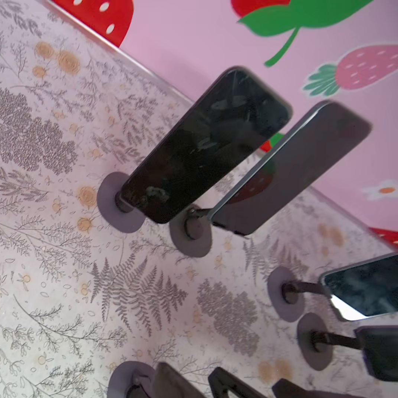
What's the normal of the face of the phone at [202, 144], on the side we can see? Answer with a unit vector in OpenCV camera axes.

[0.18, 0.48, -0.85]

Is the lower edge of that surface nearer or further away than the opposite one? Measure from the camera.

Further away

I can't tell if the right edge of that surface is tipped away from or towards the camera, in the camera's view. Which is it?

Away from the camera

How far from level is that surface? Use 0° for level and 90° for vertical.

59 degrees

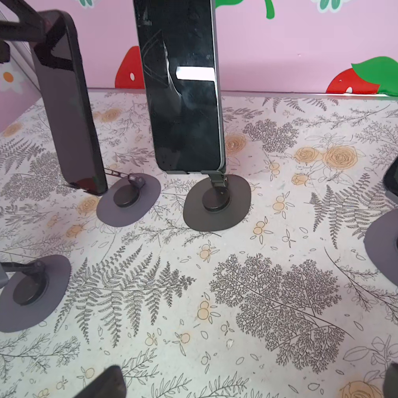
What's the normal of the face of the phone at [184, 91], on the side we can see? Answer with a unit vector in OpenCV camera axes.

[-0.42, 0.25, -0.87]

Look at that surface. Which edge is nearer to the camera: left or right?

The right edge

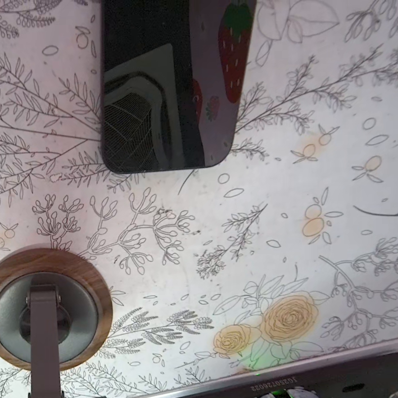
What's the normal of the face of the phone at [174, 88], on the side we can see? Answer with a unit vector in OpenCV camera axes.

[0.37, 0.25, -0.89]

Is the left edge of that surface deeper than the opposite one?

No

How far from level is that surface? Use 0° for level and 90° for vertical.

2 degrees

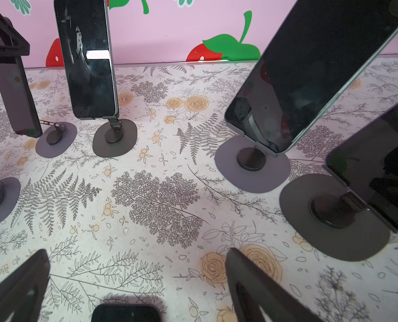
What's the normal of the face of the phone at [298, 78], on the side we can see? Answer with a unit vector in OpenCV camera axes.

[-0.50, 0.04, -0.87]

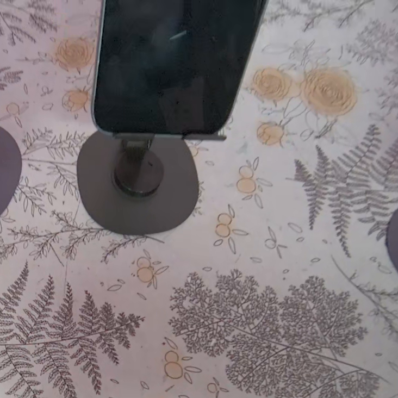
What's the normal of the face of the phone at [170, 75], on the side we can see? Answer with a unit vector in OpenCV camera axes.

[0.30, 0.43, -0.85]

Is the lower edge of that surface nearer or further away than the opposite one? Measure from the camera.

Further away

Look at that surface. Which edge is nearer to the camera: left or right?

The left edge

